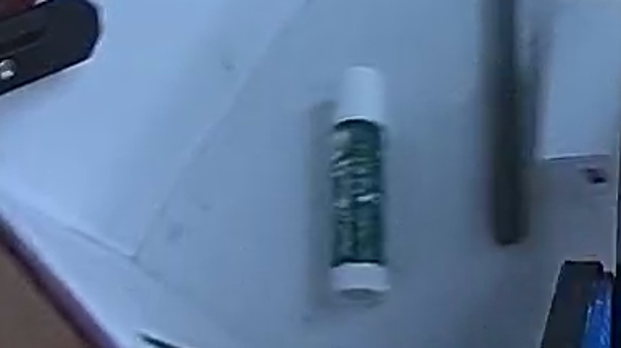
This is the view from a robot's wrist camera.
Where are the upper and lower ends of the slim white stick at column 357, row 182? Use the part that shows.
column 357, row 68 and column 359, row 297
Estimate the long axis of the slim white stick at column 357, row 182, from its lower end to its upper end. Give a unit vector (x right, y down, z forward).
(0.02, -0.92, 0.39)
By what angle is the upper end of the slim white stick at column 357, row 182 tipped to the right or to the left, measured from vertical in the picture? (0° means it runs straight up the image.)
1° left
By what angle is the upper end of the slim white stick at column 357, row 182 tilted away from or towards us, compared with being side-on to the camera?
23° away
